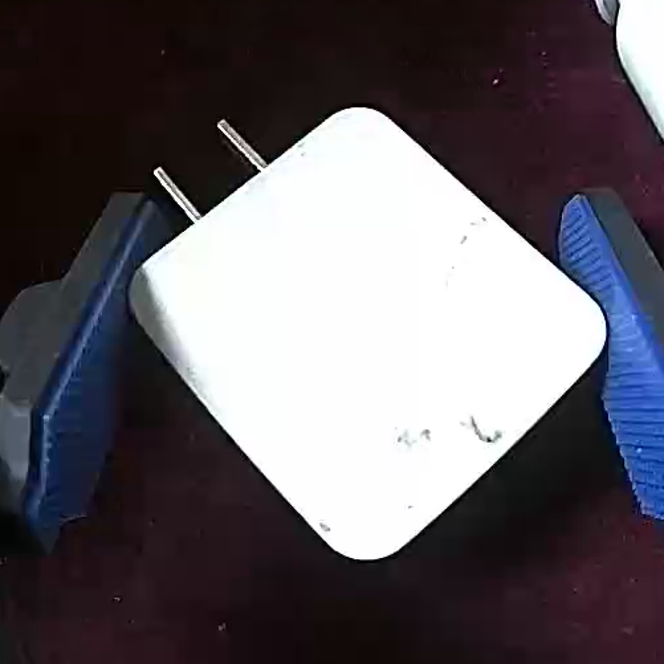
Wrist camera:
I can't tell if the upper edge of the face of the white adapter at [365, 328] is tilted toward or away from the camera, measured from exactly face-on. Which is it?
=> away from the camera
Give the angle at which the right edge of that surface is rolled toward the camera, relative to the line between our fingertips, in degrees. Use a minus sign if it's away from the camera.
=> 11
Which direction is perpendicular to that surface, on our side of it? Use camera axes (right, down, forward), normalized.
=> x=-0.21, y=-0.21, z=-0.95
